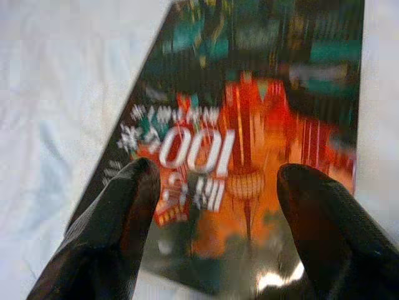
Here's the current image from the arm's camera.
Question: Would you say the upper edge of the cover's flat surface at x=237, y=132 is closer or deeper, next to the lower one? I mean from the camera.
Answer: Deeper

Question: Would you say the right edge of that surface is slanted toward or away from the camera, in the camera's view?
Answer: Toward the camera

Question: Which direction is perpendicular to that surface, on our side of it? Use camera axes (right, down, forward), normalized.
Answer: x=-0.36, y=-0.42, z=-0.84

